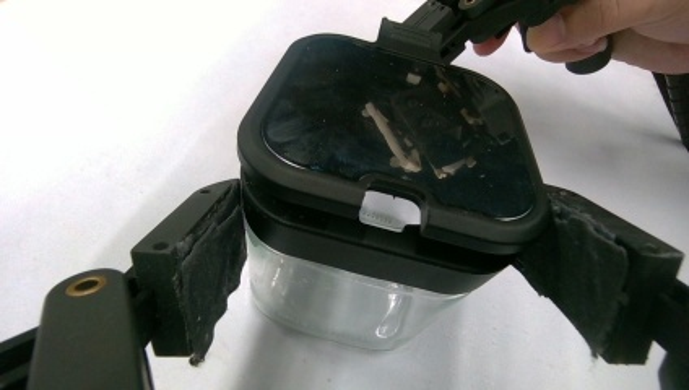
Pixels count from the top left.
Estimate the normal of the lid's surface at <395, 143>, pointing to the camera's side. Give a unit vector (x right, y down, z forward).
(0.16, -0.58, -0.80)
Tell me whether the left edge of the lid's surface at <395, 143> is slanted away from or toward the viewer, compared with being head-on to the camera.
Toward.
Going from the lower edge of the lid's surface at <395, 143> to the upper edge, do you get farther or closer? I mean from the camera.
Farther.
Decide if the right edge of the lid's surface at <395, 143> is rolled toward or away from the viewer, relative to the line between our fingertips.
Away.
